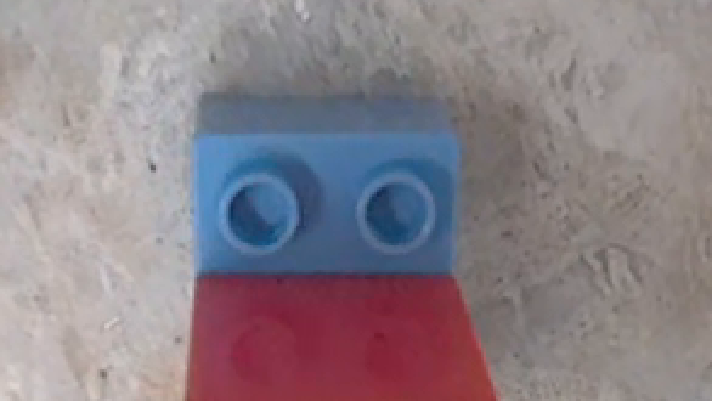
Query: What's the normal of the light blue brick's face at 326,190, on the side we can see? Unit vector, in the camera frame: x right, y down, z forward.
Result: [0.02, 0.26, -0.97]
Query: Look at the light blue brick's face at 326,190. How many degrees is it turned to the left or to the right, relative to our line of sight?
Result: 0 degrees
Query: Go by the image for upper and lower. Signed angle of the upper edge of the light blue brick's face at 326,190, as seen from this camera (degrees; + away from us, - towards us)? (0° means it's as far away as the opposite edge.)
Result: -15
